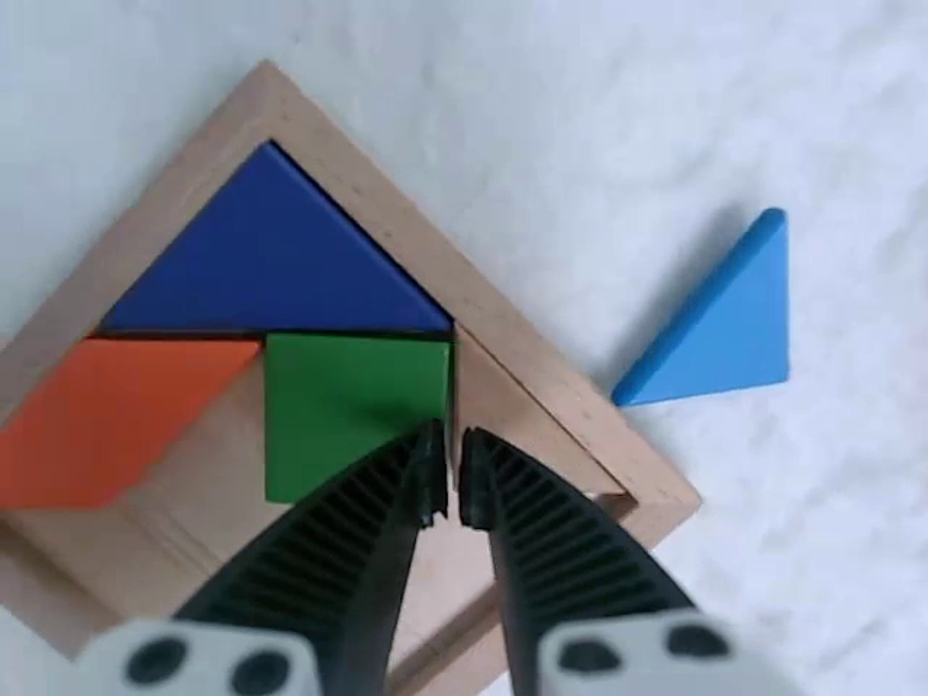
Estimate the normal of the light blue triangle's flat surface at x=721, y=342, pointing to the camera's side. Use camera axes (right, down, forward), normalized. [0.09, 0.24, -0.97]
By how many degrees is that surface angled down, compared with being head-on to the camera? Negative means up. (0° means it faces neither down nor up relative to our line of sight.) 15
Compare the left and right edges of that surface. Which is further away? The right edge
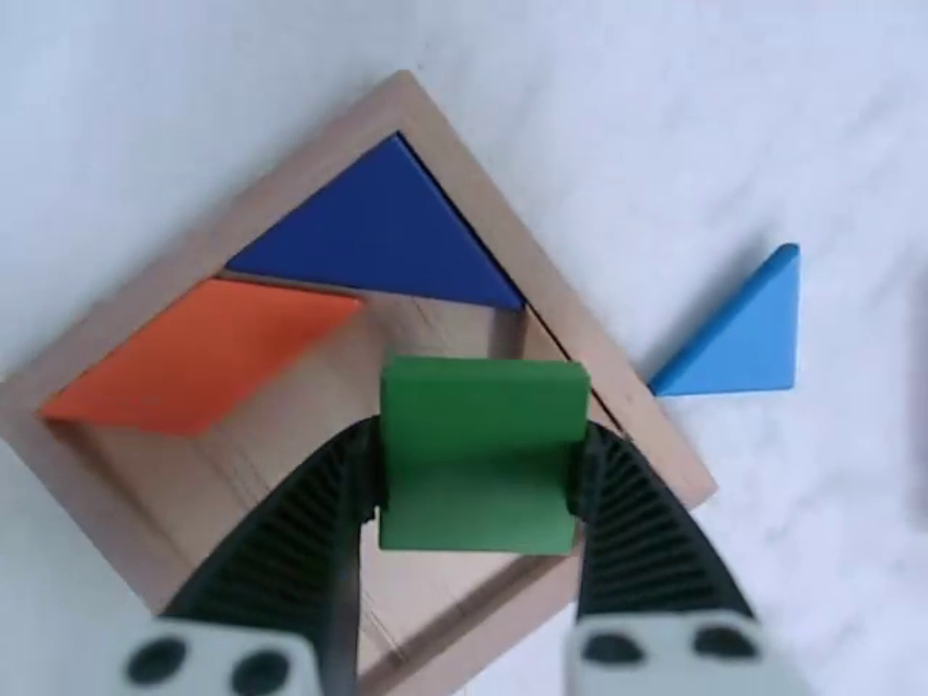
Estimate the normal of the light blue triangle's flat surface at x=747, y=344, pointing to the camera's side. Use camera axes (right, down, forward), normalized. [0.15, 0.16, -0.98]
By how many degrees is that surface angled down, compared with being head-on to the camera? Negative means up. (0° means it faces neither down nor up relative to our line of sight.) 10
